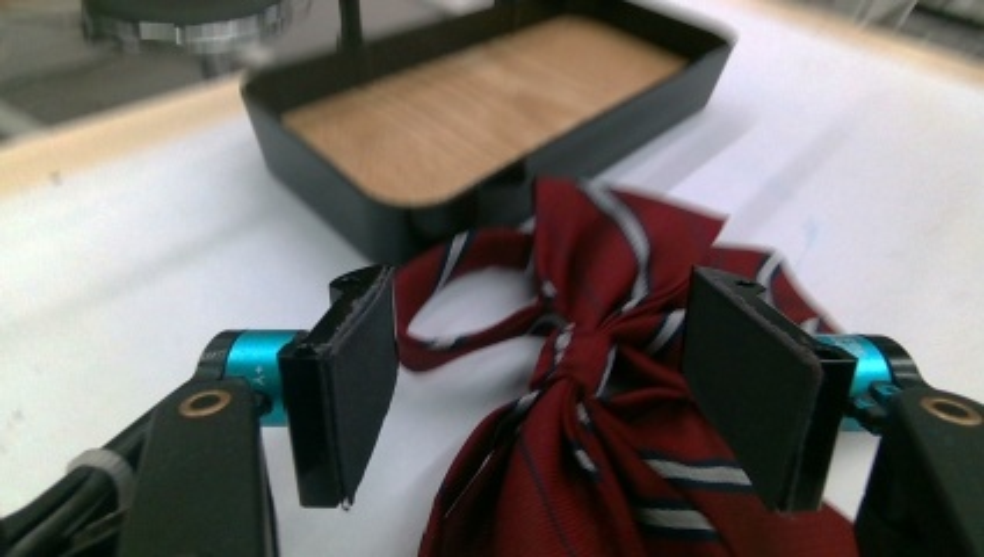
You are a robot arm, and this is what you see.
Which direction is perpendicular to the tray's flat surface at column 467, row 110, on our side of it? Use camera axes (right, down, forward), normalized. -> x=0.09, y=-0.65, z=-0.75
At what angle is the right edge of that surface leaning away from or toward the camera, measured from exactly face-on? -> Away by 7 degrees.
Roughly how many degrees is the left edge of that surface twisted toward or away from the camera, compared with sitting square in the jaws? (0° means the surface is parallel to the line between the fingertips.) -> Toward by 5 degrees.
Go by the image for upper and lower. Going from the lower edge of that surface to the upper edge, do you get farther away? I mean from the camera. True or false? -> True.
